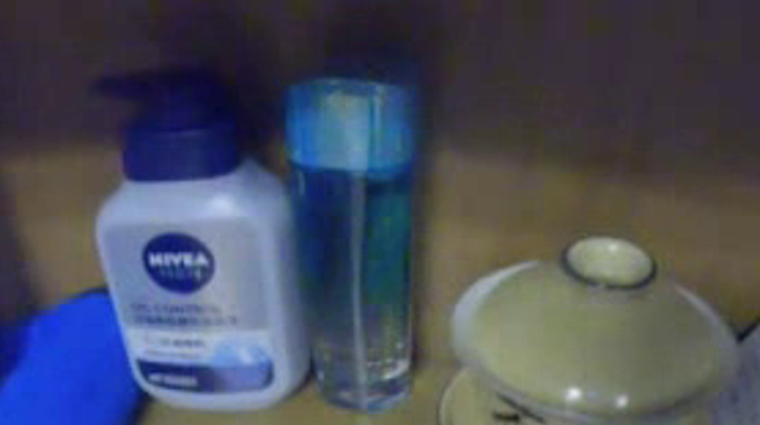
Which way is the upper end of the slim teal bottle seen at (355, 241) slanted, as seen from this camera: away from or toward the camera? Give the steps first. Ends: upper (353, 75); lower (364, 410)
Axis, lower to upper (right, down, forward): (-0.02, -0.89, -0.45)
Result: toward
